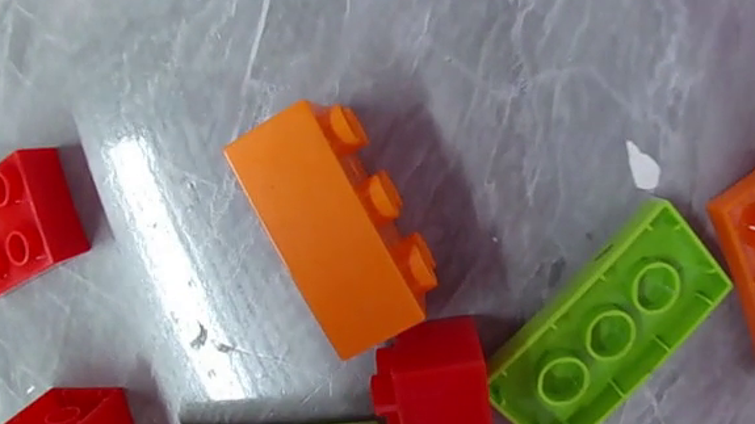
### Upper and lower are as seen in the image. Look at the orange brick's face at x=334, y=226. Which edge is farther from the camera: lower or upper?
Lower.

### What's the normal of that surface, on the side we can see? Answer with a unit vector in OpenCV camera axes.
(-0.06, 0.13, -0.99)

